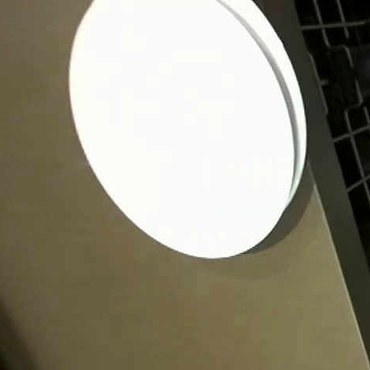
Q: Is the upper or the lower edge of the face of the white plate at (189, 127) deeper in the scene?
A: Lower.
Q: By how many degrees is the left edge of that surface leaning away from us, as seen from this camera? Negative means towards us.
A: 43
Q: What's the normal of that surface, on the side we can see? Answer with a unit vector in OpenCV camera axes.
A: (-0.66, 0.32, -0.68)
